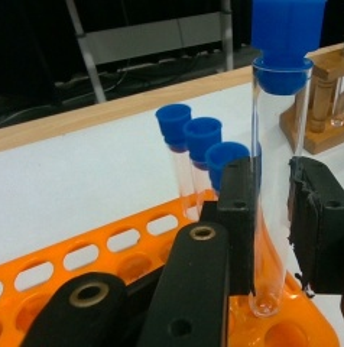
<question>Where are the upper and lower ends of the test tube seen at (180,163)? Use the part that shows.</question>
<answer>(169,104) and (191,221)</answer>
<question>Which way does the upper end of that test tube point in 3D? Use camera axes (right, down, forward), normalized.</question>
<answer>(-0.16, -0.71, -0.68)</answer>
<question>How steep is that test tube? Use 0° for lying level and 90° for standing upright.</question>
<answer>85 degrees</answer>
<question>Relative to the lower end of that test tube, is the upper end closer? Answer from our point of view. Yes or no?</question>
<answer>yes</answer>
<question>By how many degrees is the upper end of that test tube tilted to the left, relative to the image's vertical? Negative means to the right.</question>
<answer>11</answer>
